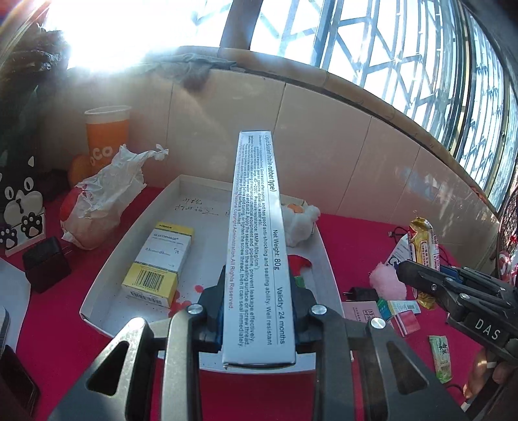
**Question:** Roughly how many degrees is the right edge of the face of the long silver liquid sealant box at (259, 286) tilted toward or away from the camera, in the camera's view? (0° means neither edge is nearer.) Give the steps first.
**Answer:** Normal (right, down, forward): x=0.00, y=-0.66, z=-0.75
Result: 0 deg

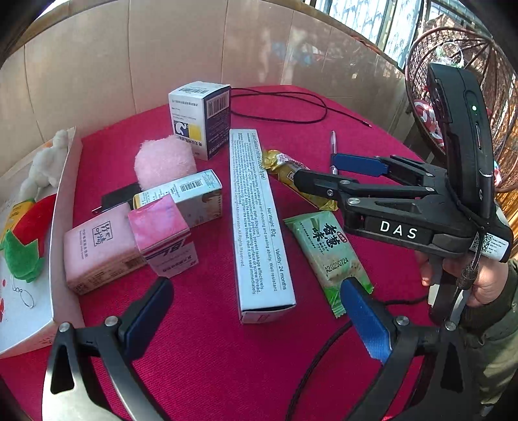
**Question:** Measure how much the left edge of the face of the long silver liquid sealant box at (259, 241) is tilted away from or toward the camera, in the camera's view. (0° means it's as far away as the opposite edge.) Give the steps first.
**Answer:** Normal (right, down, forward): x=0.11, y=-0.62, z=-0.77
Result: toward by 7 deg

